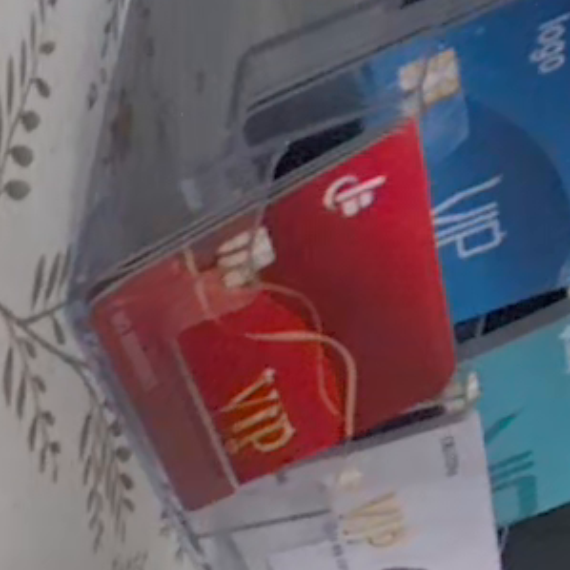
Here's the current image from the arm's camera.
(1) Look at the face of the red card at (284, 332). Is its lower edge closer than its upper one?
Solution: No
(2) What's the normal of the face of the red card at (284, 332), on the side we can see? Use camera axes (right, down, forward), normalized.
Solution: (0.40, 0.72, -0.56)
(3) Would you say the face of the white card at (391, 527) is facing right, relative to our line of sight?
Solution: Yes
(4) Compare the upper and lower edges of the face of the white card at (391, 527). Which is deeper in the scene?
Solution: Lower
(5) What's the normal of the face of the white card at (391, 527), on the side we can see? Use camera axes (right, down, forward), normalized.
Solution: (0.21, 0.80, -0.56)
